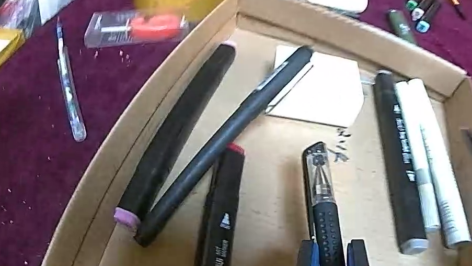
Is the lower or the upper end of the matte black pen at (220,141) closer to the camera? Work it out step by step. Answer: Ends: lower (138,242); upper (310,48)
Axis, upper to lower (right, down, forward): (-0.65, 0.71, -0.28)
Result: the lower end
